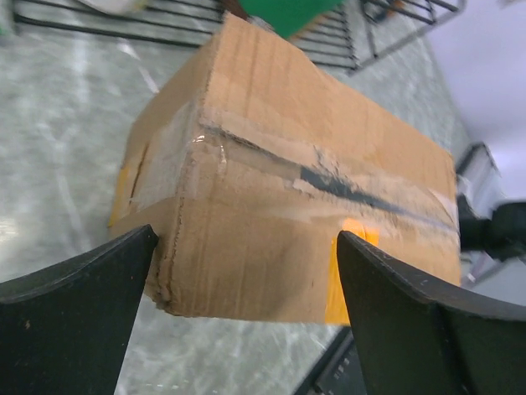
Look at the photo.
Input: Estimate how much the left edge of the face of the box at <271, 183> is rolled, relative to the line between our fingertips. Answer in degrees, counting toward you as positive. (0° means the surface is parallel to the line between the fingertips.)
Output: 34
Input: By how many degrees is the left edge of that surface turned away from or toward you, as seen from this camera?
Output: Toward by 37 degrees.
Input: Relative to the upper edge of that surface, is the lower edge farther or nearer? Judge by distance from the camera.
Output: Nearer.
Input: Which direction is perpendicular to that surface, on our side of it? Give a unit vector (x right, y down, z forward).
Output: (0.57, -0.14, -0.81)
